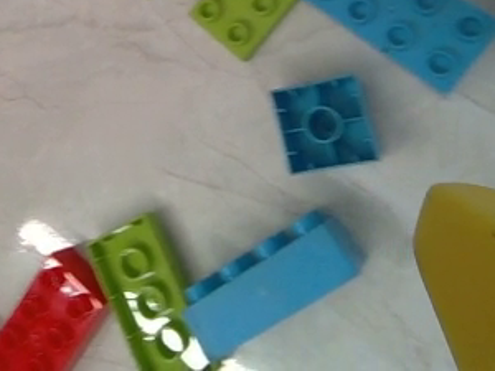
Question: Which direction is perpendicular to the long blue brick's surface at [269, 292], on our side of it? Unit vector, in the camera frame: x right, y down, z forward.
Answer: x=-0.22, y=0.09, z=-0.97

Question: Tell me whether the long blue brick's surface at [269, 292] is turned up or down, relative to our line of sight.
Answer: Down

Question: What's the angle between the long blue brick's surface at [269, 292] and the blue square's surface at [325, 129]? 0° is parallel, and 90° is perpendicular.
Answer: 5 degrees

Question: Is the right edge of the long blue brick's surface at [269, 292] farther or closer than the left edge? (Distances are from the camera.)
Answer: Closer

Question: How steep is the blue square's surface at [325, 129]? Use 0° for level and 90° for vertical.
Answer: 4 degrees

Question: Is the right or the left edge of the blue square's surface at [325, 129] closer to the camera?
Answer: The right edge

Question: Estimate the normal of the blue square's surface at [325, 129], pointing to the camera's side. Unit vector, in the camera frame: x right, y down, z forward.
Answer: x=-0.27, y=0.02, z=-0.96

